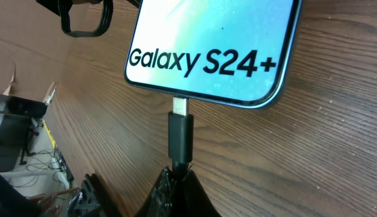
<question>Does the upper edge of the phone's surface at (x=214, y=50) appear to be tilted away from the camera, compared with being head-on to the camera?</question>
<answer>yes</answer>
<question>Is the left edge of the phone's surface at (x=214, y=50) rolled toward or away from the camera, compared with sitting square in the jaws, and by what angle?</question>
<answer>35 degrees away</answer>
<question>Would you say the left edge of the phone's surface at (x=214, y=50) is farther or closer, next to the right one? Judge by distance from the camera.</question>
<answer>farther</answer>
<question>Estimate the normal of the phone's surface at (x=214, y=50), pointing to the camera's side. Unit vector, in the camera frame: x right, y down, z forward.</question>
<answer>(-0.55, -0.13, -0.83)</answer>
